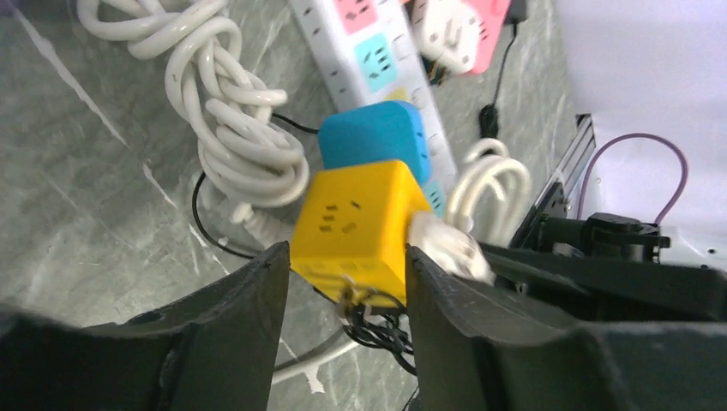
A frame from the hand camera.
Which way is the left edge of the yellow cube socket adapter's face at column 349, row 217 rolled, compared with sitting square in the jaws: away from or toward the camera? Away
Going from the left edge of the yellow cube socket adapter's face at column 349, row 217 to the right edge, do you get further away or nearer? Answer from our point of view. Nearer
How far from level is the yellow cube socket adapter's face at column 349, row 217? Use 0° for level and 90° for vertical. 73 deg
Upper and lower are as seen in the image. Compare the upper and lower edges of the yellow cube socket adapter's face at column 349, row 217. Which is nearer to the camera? Lower
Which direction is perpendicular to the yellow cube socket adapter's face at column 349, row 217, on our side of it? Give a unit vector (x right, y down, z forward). (-0.35, -0.53, -0.78)
